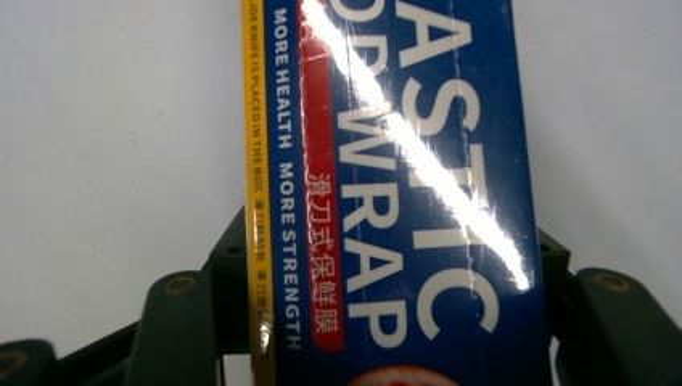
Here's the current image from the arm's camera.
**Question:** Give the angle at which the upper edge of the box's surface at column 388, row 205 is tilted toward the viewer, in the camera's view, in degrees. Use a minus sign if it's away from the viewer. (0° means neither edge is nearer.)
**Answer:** -3

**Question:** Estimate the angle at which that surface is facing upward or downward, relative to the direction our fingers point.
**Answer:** up by 23 deg

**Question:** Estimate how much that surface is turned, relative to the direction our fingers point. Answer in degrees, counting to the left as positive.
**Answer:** 3

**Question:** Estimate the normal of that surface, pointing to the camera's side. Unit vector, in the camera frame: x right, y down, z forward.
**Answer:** [-0.04, -0.09, -1.00]

